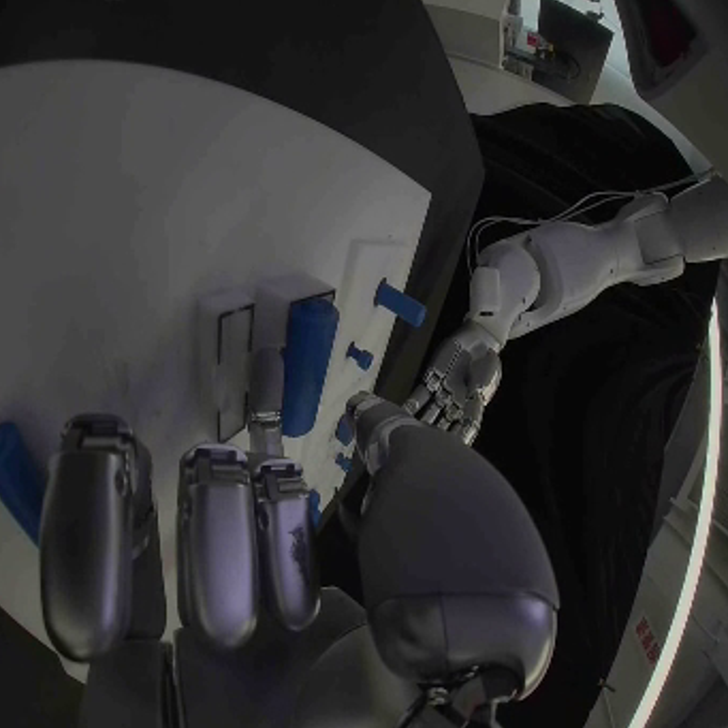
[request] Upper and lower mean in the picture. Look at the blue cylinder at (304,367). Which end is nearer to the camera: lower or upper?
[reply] The upper end.
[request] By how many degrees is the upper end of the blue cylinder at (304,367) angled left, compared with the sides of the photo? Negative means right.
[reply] -7
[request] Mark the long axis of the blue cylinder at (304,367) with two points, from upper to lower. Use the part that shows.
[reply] (314,297) and (295,438)
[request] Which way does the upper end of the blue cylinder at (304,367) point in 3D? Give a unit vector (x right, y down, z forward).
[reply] (0.25, -0.85, -0.46)
